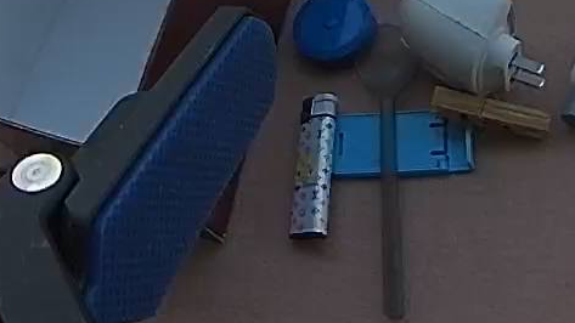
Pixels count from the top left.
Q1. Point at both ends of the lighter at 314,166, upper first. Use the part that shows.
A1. 323,92 and 307,240

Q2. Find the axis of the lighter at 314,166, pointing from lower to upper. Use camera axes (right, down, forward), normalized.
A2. [0.15, -0.92, 0.35]

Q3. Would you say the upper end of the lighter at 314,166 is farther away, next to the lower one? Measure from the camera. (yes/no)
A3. Yes.

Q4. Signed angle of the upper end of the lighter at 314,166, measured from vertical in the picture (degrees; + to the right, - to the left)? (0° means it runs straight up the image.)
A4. 6

